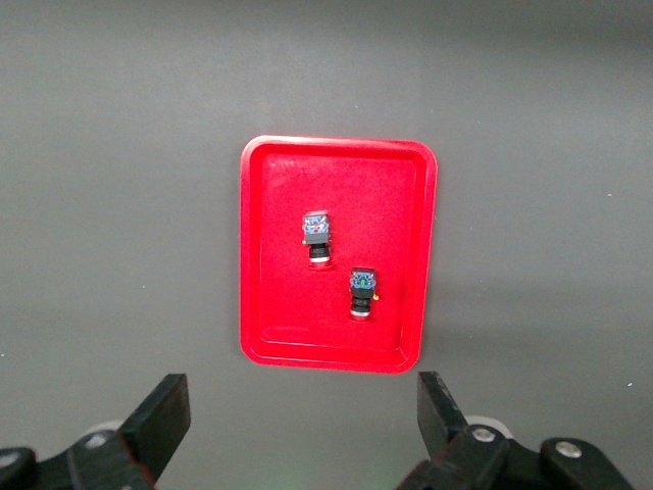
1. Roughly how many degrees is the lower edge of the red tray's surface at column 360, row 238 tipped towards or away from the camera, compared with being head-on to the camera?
9° away from the camera.
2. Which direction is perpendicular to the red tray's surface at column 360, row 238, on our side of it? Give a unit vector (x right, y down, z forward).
x=-0.07, y=0.18, z=-0.98
